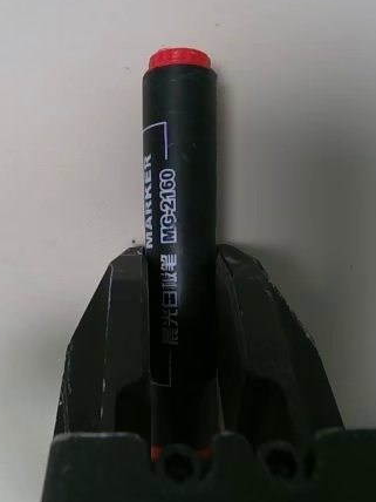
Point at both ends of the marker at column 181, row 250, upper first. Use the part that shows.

column 176, row 48 and column 184, row 458

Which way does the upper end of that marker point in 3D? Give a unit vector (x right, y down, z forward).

x=-0.02, y=-1.00, z=-0.04

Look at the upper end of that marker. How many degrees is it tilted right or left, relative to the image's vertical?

1° left

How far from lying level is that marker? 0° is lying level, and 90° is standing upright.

3°

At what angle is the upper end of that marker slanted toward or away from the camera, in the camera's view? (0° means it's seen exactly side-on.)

3° toward the camera

